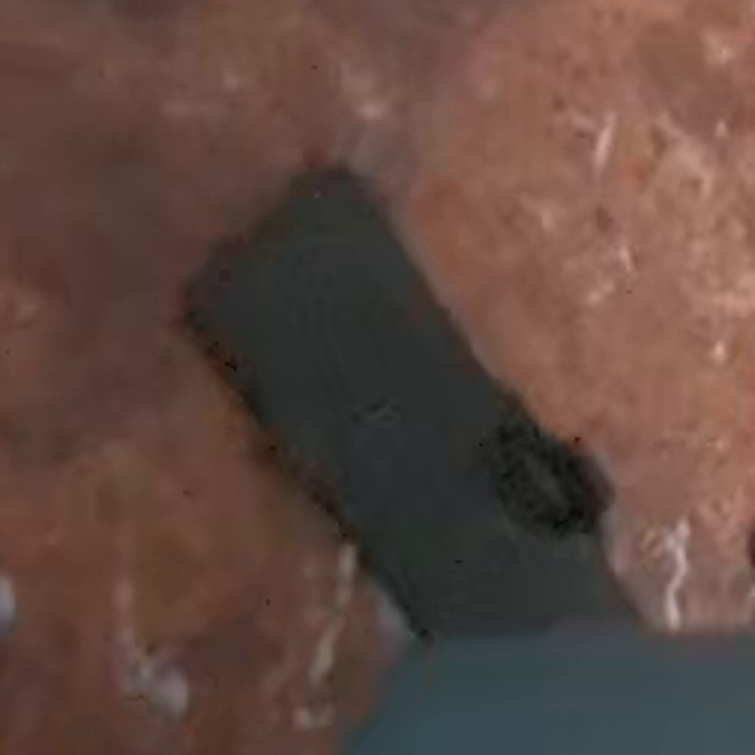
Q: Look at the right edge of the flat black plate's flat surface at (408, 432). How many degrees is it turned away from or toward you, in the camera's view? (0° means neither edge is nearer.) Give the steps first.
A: Normal (right, down, forward): x=0.52, y=-0.13, z=-0.85
Result: 32 degrees away
